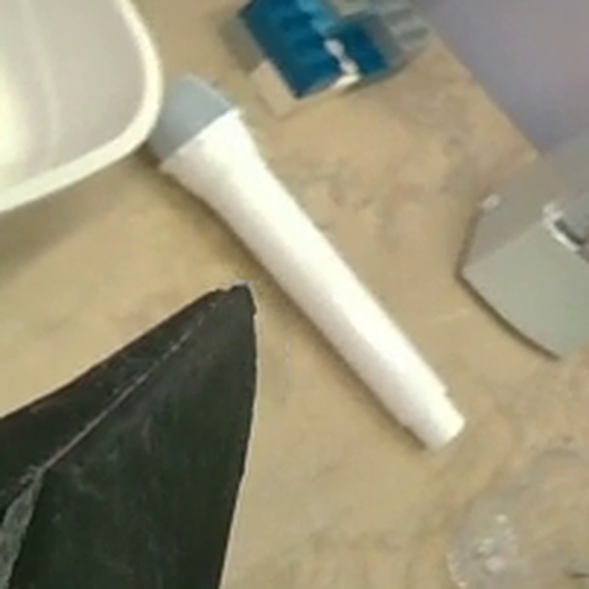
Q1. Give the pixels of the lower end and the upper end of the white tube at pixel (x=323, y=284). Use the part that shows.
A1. (x=450, y=437) and (x=196, y=131)

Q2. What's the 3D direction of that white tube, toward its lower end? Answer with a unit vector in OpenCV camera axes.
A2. x=0.63, y=0.76, z=0.13

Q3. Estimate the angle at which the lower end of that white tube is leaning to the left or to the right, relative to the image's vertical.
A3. to the right by 40 degrees

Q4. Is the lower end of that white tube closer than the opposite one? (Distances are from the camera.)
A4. nope

